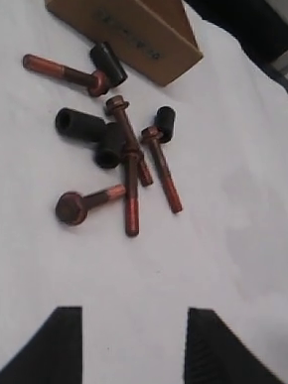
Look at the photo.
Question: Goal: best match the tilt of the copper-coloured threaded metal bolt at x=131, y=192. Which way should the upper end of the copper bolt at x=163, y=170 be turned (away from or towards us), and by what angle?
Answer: Turn it away from us by 23 deg.

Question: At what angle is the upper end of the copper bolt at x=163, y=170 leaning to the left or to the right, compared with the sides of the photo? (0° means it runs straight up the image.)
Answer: To the left by 20 deg.

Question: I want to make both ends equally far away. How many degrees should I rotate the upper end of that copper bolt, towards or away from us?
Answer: Turn it towards us by 11 deg.

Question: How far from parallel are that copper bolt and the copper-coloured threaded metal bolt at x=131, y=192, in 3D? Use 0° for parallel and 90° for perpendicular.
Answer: 27 deg.

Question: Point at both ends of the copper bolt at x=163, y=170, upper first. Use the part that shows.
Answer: x=147, y=127 and x=178, y=212

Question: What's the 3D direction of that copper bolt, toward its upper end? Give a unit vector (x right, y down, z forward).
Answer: x=-0.33, y=-0.93, z=0.17

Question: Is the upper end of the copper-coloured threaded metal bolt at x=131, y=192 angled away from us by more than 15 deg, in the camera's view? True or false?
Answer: True.

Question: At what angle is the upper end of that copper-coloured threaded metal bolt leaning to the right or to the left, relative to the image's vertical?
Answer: To the left by 1 deg.

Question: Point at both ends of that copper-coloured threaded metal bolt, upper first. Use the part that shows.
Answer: x=130, y=148 and x=132, y=236

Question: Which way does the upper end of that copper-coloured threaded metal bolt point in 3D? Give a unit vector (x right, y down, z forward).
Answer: x=-0.03, y=-0.85, z=0.53

